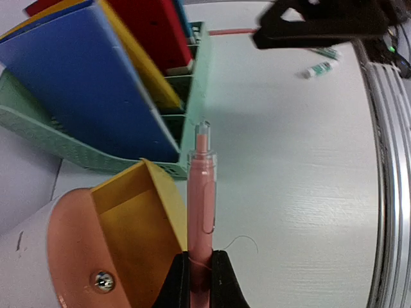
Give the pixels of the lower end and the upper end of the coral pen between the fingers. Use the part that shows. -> (198, 307) and (203, 121)
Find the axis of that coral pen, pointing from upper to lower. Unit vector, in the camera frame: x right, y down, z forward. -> x=-0.03, y=1.00, z=0.07
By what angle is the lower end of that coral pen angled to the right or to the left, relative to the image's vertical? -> 2° to the left
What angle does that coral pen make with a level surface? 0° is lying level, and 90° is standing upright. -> 23°
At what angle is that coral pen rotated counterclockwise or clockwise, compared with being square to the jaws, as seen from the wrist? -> 2° clockwise
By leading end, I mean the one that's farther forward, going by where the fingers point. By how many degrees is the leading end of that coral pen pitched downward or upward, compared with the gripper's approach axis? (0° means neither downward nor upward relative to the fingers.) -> 68° upward
